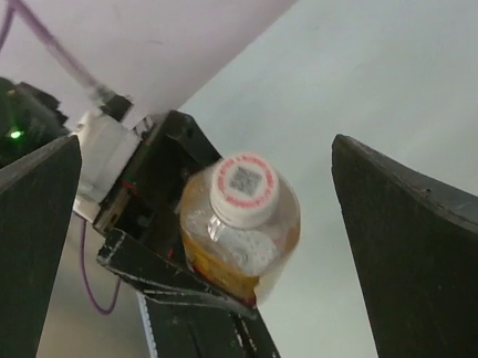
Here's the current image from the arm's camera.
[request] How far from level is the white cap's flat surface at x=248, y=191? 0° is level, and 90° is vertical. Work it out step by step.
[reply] Normal (right, down, forward): x=-0.03, y=-0.18, z=-0.98
Up: x=-0.55, y=-0.45, z=-0.70
Result: 38 deg
